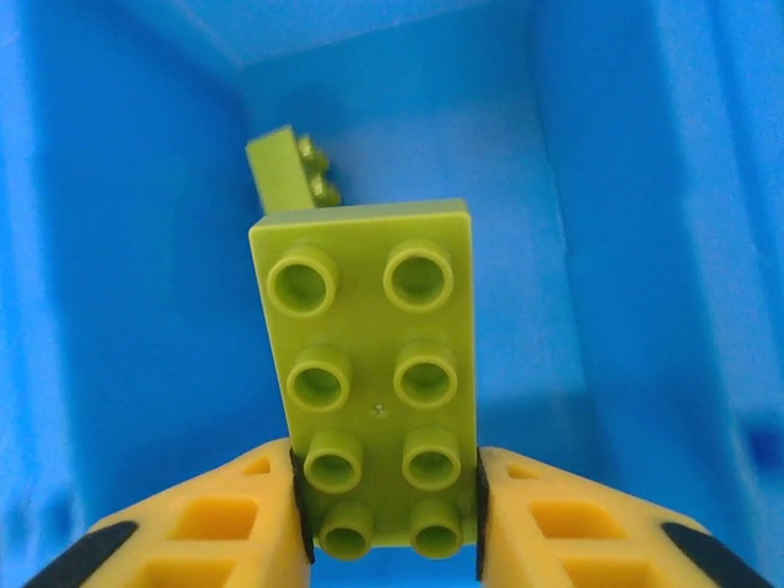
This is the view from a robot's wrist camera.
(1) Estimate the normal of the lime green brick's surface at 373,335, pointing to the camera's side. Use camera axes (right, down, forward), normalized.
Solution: (-0.06, 0.31, -0.95)
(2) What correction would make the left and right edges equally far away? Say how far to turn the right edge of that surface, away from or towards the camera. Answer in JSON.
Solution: {"turn": "away", "degrees": 6}
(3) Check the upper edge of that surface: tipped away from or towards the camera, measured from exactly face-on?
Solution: Towards.
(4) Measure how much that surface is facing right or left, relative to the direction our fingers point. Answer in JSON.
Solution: {"direction": "left", "degrees": 3}
